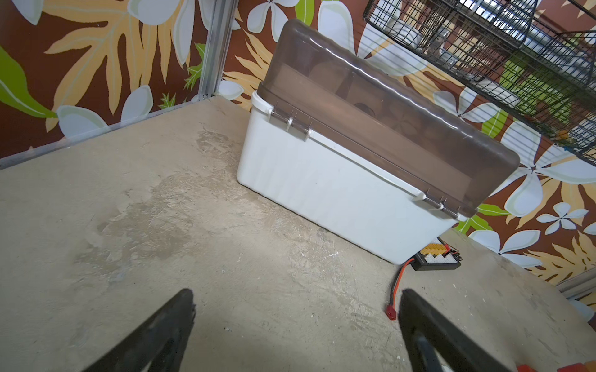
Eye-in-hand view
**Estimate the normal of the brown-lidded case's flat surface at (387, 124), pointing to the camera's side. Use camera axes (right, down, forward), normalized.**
[-0.16, 0.43, -0.89]

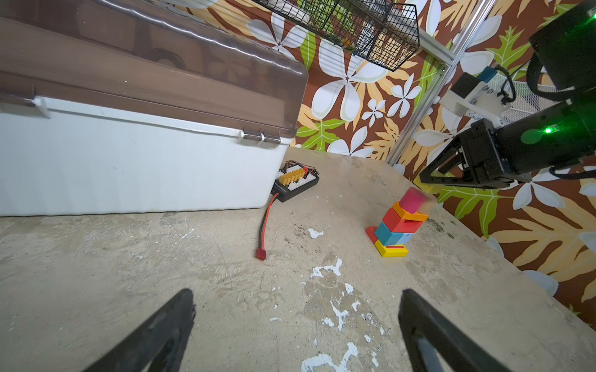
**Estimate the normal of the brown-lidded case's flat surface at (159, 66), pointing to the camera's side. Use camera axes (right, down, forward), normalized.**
[0.42, 0.51, -0.75]

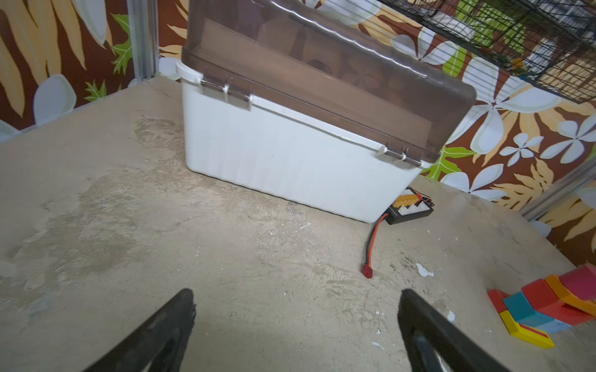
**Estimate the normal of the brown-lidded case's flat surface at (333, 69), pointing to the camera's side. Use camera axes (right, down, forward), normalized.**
[-0.01, 0.54, -0.84]

